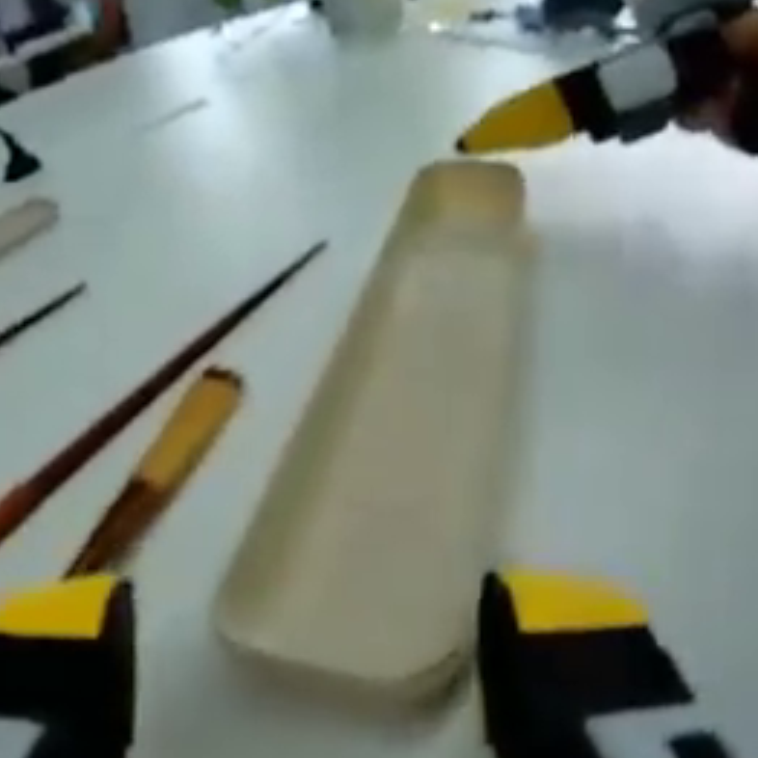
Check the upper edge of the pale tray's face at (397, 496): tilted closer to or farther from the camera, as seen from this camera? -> farther from the camera
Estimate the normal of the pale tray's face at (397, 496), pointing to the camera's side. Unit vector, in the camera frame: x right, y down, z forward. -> x=-0.06, y=-0.74, z=-0.67
